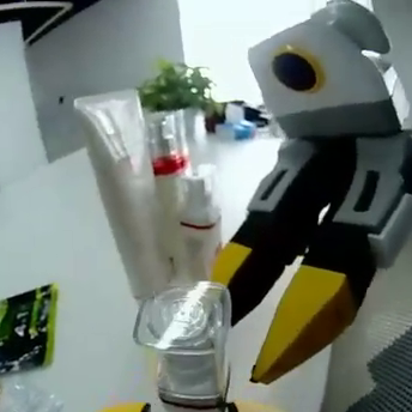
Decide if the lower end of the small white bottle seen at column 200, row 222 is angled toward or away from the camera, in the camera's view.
away
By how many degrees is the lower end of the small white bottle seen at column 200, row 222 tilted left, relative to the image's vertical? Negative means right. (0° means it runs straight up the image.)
-2
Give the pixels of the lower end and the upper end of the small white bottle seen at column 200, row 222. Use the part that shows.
column 202, row 280 and column 198, row 164
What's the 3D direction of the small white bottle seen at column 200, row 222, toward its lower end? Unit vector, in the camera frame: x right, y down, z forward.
x=0.02, y=0.95, z=0.32
